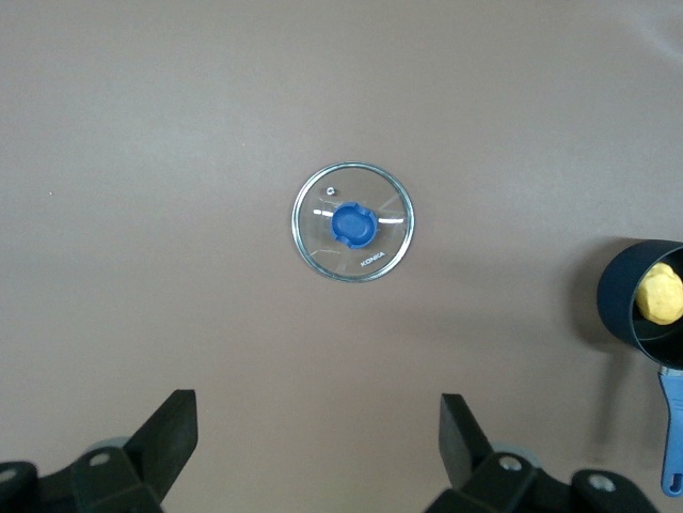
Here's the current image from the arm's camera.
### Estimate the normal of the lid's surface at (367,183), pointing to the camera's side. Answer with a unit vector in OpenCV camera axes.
[-0.01, 0.11, -0.99]

